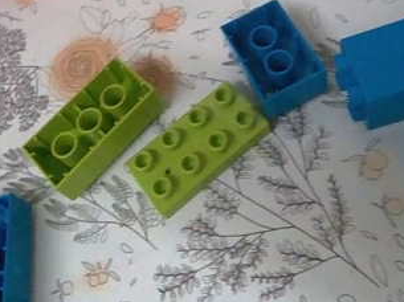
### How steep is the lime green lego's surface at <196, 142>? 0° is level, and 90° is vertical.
2°

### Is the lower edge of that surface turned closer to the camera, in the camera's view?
yes

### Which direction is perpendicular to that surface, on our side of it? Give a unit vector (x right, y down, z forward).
x=-0.21, y=-0.35, z=-0.91

